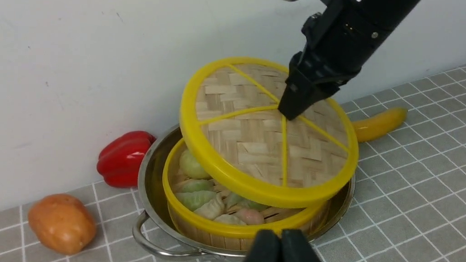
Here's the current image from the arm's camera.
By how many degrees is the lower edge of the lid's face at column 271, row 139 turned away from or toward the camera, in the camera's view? 39 degrees toward.
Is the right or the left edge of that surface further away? Right.
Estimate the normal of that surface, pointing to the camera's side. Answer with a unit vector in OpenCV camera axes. x=0.32, y=-0.60, z=-0.74
